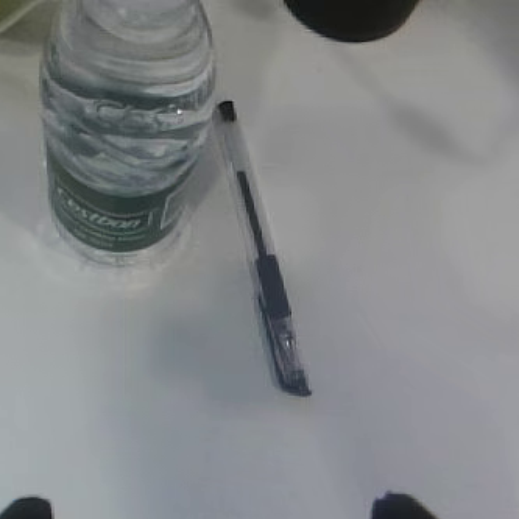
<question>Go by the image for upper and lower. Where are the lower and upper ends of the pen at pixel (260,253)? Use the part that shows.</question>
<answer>(297,397) and (222,101)</answer>
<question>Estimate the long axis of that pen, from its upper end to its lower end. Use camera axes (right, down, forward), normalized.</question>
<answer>[0.23, 0.90, -0.38]</answer>
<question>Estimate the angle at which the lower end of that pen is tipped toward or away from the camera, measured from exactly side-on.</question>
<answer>Toward the camera by 24°.</answer>
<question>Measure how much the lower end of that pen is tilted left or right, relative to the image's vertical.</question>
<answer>Right by 14°.</answer>
